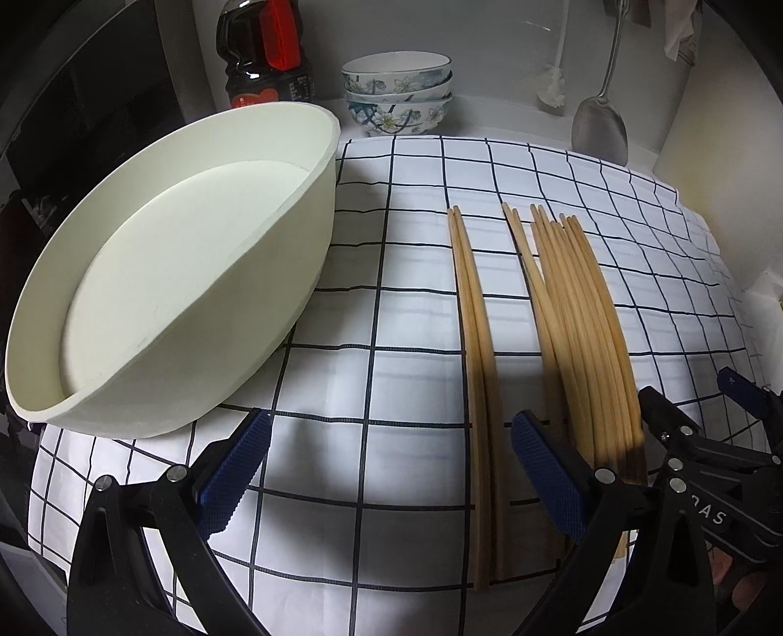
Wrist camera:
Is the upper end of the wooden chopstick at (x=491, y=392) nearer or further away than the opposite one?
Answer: Further away.
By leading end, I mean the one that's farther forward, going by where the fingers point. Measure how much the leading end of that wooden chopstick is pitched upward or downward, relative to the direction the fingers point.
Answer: Upward by 44°.
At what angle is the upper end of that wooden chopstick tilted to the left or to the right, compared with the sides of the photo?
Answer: To the left by 7°.
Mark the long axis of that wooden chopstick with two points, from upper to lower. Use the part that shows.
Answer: (x=457, y=205) and (x=500, y=580)
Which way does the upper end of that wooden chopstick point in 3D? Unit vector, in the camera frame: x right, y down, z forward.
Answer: [0.01, -0.84, 0.54]
